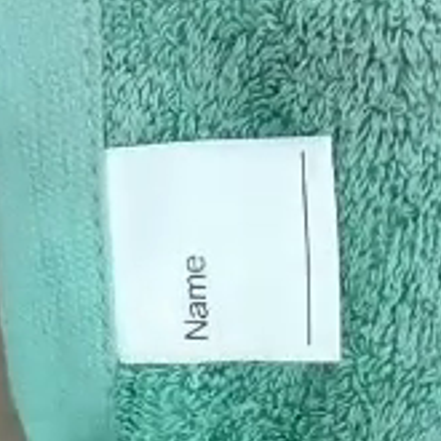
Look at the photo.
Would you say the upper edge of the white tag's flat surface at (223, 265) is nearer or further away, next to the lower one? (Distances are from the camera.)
Nearer.
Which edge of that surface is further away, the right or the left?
The right edge.
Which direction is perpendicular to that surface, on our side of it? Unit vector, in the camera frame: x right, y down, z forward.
[0.18, 0.23, -0.96]
